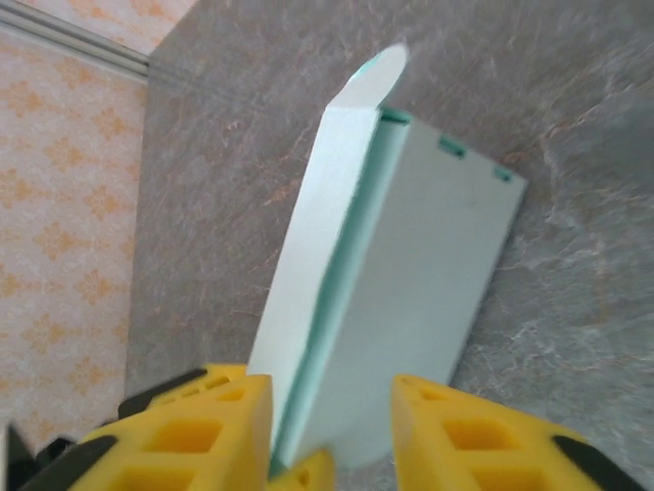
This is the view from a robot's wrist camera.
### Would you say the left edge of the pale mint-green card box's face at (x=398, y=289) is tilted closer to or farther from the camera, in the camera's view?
closer

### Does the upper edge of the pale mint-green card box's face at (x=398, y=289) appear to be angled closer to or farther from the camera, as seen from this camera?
closer

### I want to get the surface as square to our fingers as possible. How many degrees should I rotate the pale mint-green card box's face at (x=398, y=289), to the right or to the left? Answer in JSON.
{"turn": "left", "degrees": 38}

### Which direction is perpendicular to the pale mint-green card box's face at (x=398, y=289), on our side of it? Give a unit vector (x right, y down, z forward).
[0.61, 0.33, -0.72]

